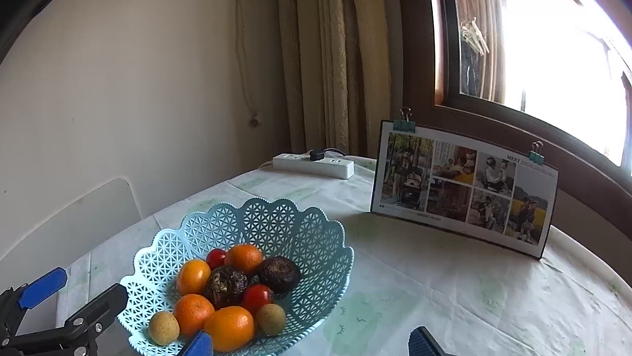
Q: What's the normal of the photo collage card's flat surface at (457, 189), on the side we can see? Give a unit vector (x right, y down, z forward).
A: (-0.42, 0.01, -0.91)
